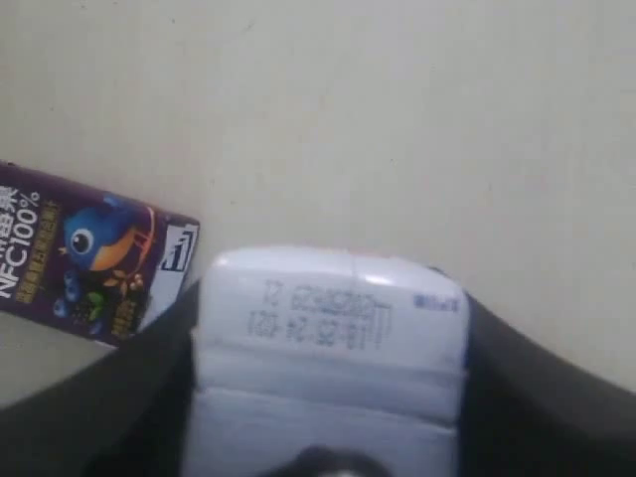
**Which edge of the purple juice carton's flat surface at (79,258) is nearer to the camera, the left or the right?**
right

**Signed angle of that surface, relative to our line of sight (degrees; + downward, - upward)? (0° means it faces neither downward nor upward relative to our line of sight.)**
-2

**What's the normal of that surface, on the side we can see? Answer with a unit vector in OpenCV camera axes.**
(-0.14, -0.05, -0.99)

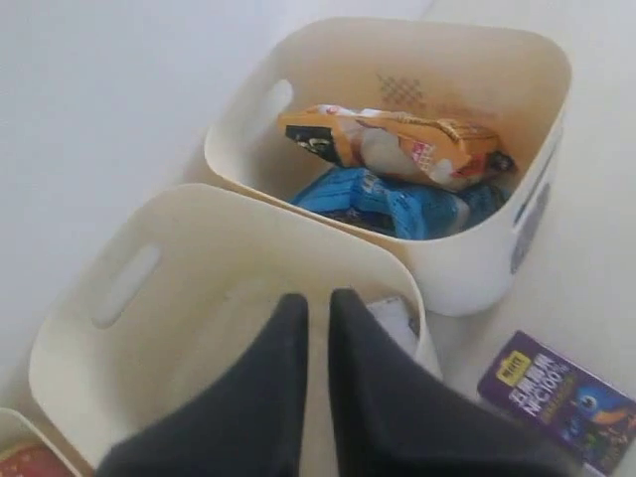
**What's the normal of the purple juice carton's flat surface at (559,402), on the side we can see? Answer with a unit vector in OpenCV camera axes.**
(-0.36, -0.49, -0.79)

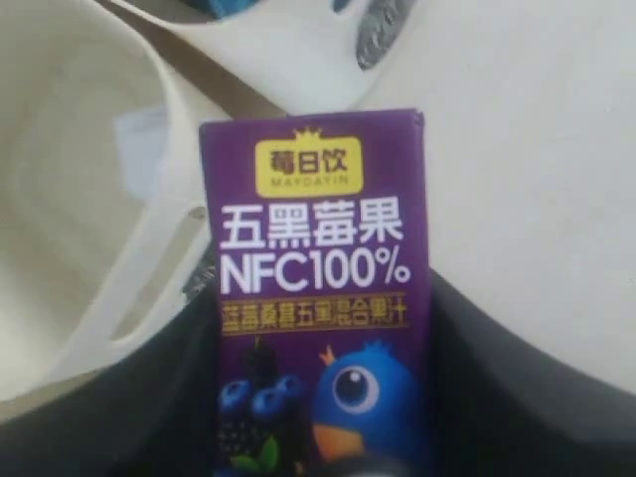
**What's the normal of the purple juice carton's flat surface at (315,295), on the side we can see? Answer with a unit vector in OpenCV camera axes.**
(-0.01, -0.03, -1.00)

